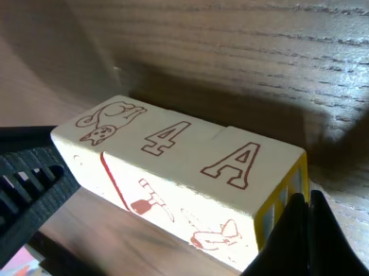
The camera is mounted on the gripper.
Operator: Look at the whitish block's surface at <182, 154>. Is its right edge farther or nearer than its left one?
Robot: nearer
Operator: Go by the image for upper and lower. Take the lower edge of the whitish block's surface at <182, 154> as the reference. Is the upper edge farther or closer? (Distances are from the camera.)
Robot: farther
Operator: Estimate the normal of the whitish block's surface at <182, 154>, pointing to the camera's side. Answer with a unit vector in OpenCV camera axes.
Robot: (-0.26, -0.78, -0.57)
